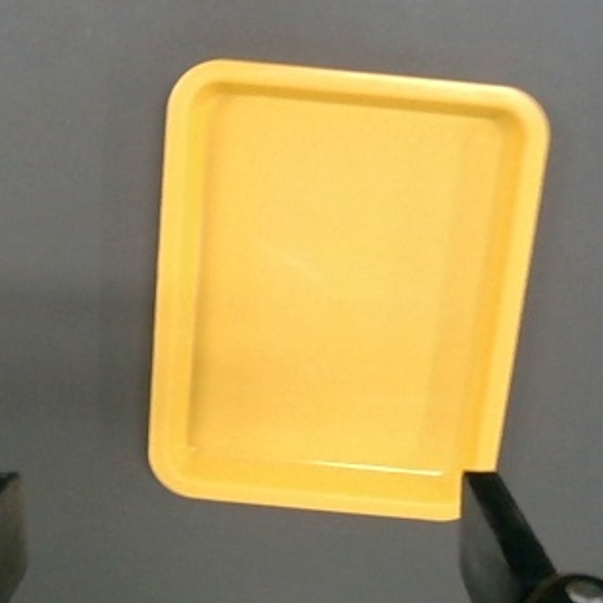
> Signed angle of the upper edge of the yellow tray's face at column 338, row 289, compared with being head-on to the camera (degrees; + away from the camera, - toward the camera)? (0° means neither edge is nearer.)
-16
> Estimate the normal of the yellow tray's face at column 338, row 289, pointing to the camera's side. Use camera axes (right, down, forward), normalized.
[0.00, 0.29, -0.96]
